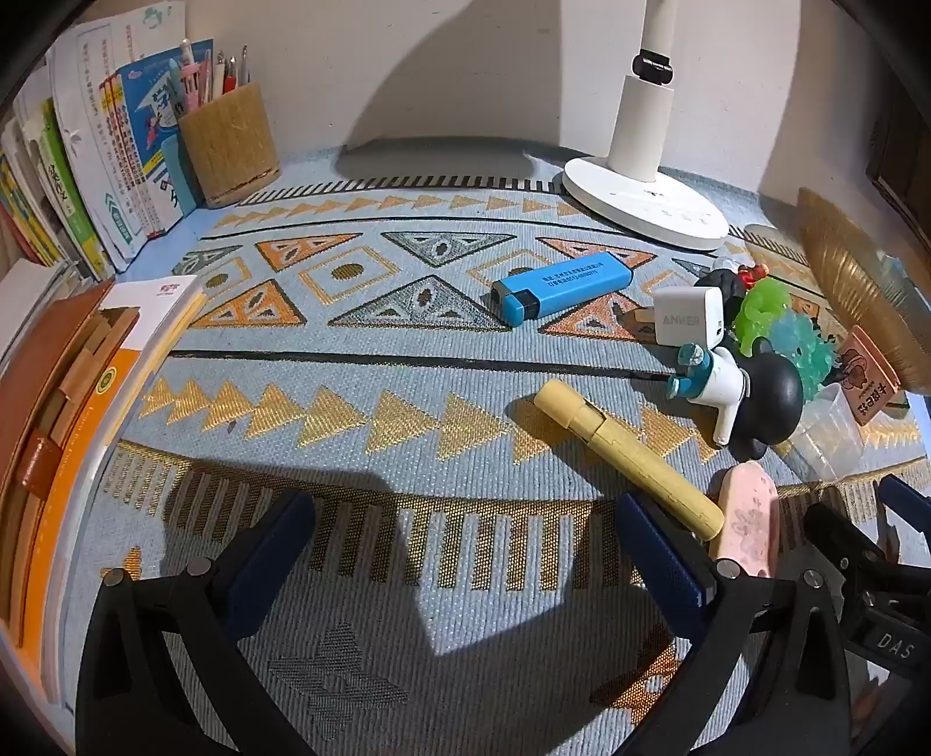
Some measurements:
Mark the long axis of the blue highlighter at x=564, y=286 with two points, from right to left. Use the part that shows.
x=631, y=265 and x=497, y=309
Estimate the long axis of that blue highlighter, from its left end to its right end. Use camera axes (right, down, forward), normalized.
[0.88, -0.38, 0.29]
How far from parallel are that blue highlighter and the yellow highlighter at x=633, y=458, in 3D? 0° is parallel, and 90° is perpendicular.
74°
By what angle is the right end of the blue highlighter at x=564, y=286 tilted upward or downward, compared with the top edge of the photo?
18° upward
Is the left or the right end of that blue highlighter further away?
the right end
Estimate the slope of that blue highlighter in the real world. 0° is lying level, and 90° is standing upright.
1°
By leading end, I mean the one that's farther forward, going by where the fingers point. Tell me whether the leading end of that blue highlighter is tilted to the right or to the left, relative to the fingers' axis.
to the right
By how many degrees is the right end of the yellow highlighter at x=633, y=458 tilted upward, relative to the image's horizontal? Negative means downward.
-39
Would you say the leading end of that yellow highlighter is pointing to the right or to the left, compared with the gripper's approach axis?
to the left
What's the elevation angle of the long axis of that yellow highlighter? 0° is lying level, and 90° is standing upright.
1°
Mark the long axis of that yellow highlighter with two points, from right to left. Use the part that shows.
x=720, y=530 and x=540, y=387
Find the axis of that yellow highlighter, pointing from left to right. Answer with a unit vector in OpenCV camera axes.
[0.71, 0.56, -0.43]
